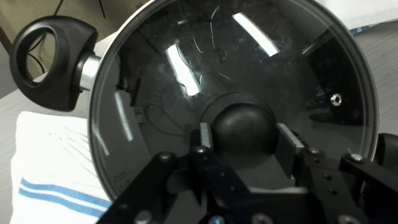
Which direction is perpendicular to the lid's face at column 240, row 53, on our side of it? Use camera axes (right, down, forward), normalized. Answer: x=0.02, y=0.13, z=-0.99
